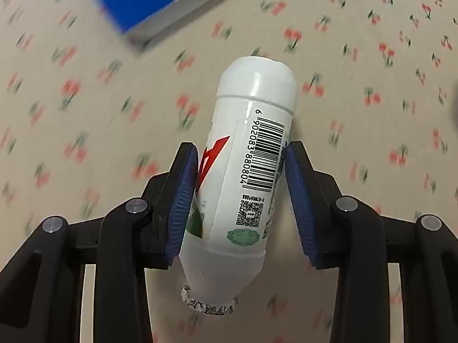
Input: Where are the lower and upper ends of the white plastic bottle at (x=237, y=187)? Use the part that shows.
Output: (x=208, y=313) and (x=264, y=57)
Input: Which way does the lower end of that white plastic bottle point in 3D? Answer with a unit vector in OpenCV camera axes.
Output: x=-0.21, y=0.98, z=0.01
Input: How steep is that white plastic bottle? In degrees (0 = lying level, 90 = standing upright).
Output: 8 deg
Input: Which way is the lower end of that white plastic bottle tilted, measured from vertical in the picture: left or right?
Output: Left
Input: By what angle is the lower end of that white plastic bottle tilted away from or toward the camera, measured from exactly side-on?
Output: Away by 4 deg
